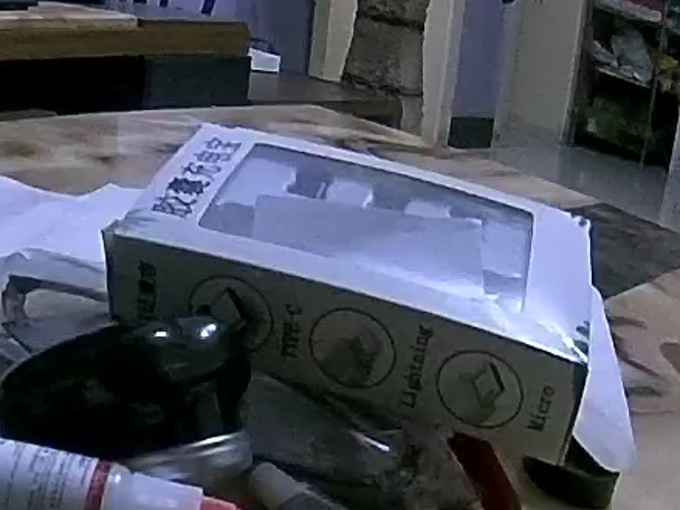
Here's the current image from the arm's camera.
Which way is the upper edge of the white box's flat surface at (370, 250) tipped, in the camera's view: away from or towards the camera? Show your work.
Normal (right, down, forward): [0.11, -0.89, -0.44]
Result: away
